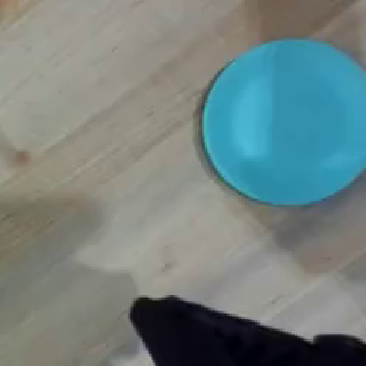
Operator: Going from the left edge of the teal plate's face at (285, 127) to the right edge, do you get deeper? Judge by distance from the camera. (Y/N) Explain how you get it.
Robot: Normal (right, down, forward): x=0.37, y=-0.14, z=-0.92
Result: Y
